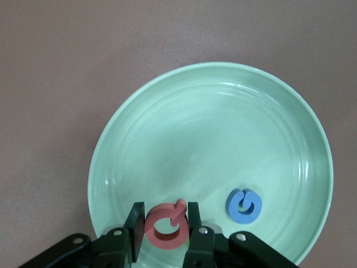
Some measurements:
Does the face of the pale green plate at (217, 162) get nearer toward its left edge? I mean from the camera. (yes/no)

Yes

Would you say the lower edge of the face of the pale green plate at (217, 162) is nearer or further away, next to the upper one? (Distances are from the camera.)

Further away

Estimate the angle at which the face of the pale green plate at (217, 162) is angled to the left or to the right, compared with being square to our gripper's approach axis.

5 deg to the right

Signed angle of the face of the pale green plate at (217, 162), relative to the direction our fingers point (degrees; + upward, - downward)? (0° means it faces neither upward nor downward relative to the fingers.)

-1

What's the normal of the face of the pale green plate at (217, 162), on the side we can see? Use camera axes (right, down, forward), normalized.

(0.09, 0.12, -0.99)

